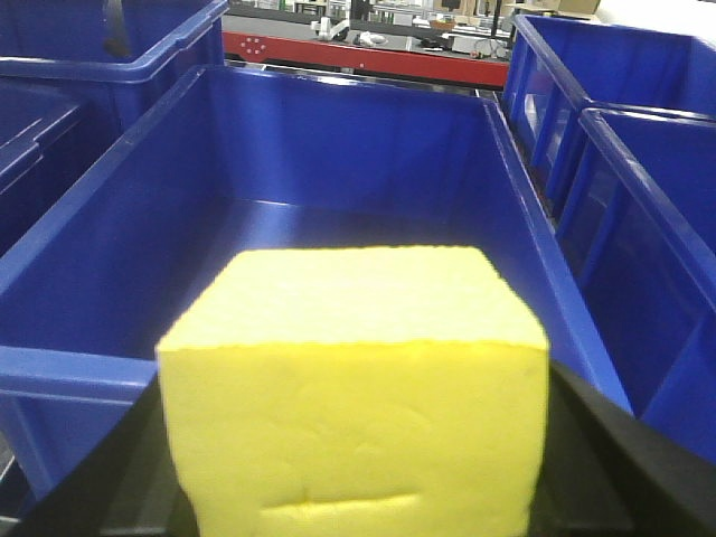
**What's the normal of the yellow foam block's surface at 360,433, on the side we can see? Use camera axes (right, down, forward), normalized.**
x=0.07, y=0.40, z=-0.91

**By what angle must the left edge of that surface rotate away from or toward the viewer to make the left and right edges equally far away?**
turn it 5 deg away from the viewer

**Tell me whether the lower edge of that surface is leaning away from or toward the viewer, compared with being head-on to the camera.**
away from the viewer

